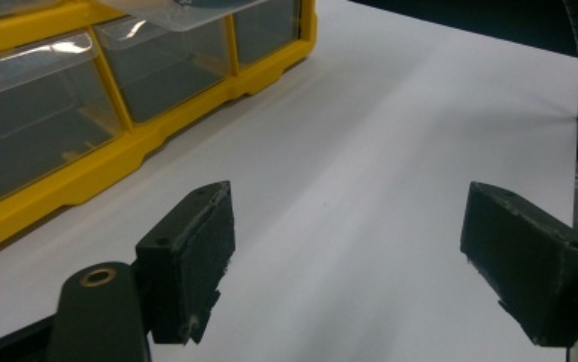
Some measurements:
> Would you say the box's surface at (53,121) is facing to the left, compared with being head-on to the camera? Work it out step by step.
Normal (right, down, forward): x=0.76, y=0.51, z=-0.40
Result: nope
